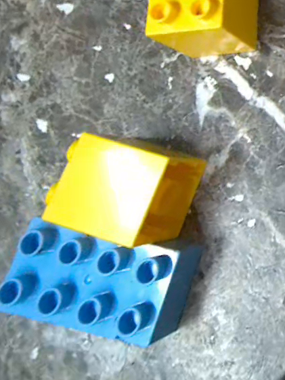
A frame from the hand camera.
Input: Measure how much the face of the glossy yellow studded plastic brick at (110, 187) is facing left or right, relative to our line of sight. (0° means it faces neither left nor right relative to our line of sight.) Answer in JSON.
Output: {"direction": "left", "degrees": 34}
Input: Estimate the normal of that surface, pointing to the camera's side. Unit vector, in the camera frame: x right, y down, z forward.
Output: (-0.52, -0.02, -0.86)
